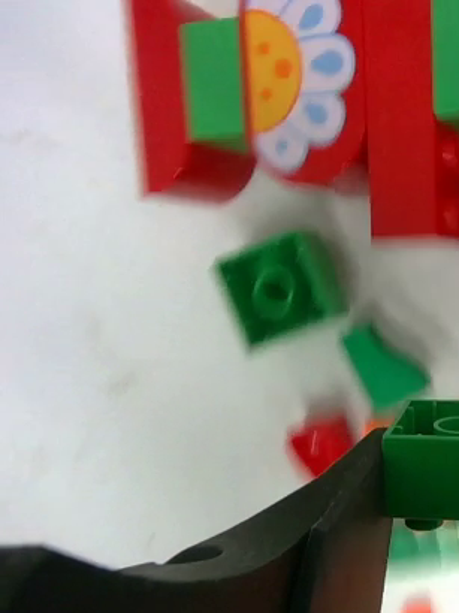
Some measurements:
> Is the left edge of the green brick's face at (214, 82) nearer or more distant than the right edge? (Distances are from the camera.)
More distant
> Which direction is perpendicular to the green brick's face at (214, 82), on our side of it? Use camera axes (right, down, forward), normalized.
x=-0.62, y=0.09, z=-0.78
